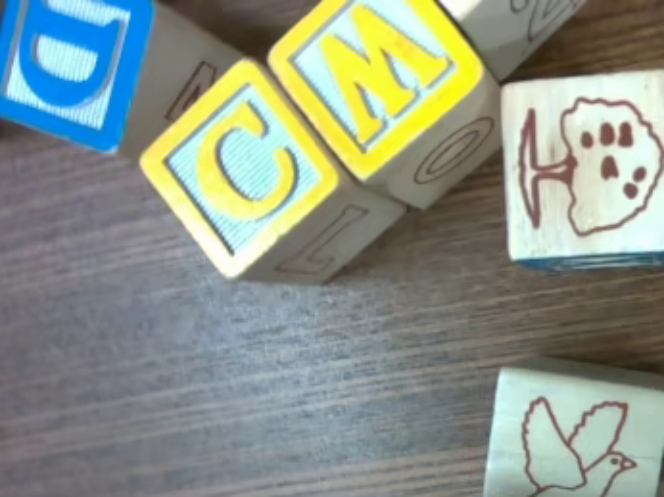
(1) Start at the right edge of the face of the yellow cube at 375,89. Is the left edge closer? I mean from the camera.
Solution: no
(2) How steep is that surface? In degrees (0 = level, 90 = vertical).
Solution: 3 deg
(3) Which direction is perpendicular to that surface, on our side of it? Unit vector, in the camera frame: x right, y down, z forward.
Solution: x=-0.44, y=-0.07, z=-0.89
